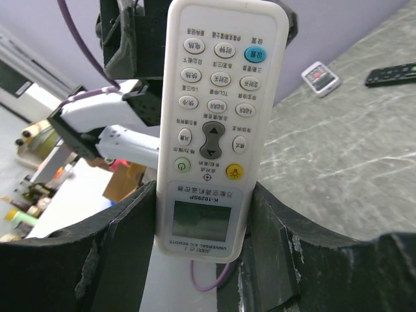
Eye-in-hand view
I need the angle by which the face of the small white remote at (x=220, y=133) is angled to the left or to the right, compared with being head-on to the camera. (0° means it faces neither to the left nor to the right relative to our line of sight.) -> right by 3°
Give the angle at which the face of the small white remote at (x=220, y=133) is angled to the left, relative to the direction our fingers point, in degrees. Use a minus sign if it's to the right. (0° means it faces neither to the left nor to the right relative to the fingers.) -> -2
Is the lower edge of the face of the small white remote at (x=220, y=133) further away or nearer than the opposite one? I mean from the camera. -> further away
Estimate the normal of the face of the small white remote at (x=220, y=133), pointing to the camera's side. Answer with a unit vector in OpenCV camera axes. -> (0.00, 0.29, -0.96)
